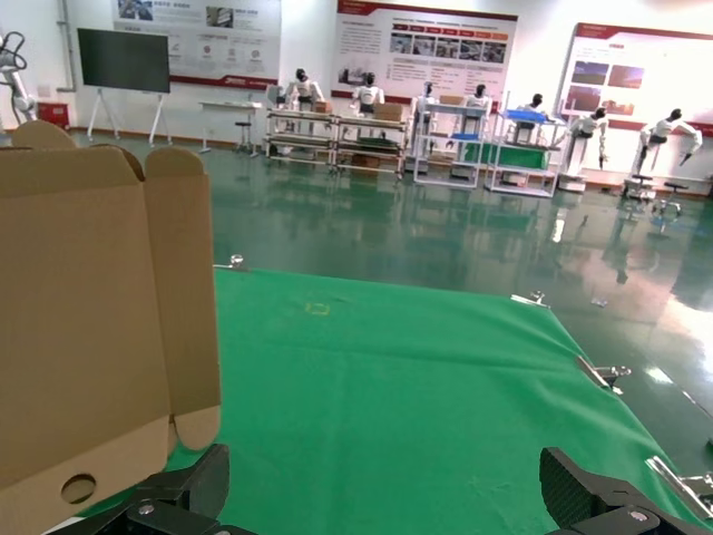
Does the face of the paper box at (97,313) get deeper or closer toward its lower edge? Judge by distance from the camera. Deeper
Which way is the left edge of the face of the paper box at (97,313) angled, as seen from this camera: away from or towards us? Towards us
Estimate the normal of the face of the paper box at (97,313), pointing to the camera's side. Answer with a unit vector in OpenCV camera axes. (0.64, 0.34, -0.69)
